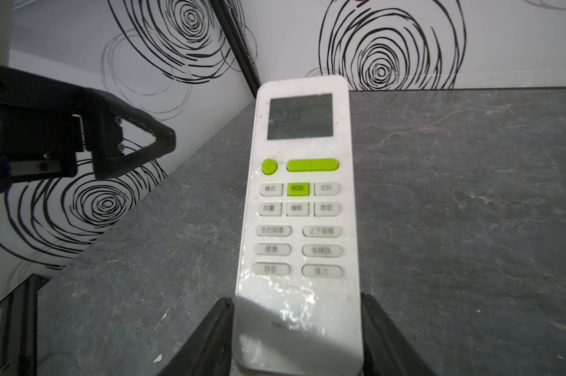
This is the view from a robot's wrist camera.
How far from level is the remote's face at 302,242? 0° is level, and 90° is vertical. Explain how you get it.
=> Normal (right, down, forward): [-0.21, -0.34, -0.92]
Up: [-0.36, -0.66, -0.65]
Result: 26 degrees
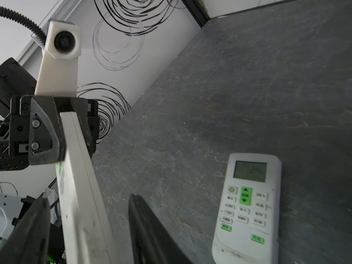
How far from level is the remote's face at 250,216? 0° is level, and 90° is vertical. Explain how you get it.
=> Normal (right, down, forward): [-0.50, -0.59, -0.64]
Up: [-0.51, -0.58, -0.64]
Result: 1 degree
